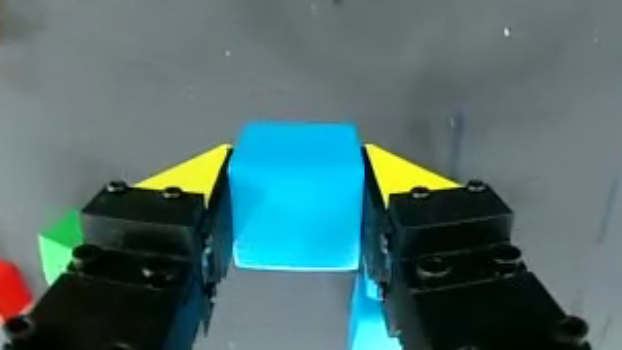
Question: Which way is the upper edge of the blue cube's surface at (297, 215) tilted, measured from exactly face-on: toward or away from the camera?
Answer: Toward the camera

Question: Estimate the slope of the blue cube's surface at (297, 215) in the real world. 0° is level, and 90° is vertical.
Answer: 3 degrees

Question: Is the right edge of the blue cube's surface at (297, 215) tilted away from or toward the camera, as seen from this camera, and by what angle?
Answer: 6 degrees toward the camera

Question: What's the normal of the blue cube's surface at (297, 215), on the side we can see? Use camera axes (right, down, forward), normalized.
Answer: x=-0.06, y=0.46, z=-0.89

